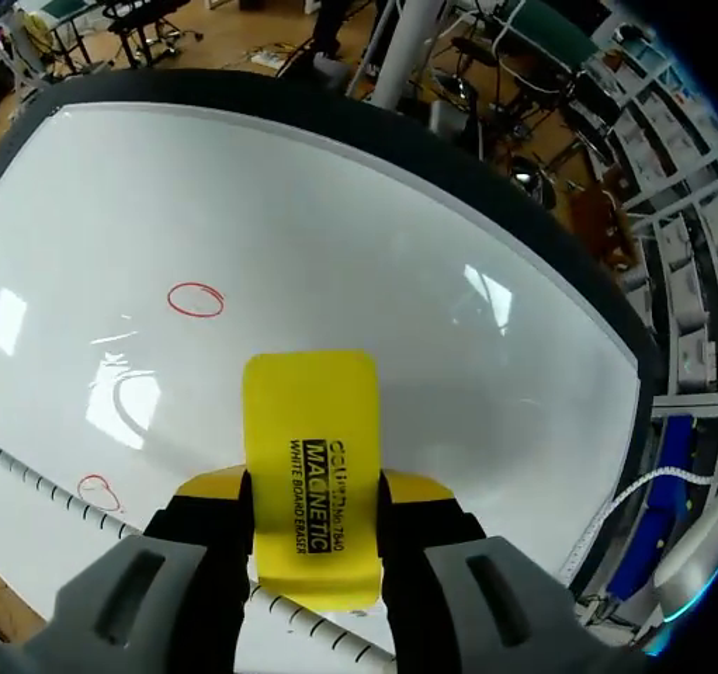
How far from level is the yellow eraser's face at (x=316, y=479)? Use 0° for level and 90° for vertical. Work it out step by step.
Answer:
Normal (right, down, forward): x=0.15, y=-0.23, z=-0.96
Up: x=0.25, y=-0.15, z=-0.96
Result: 7°
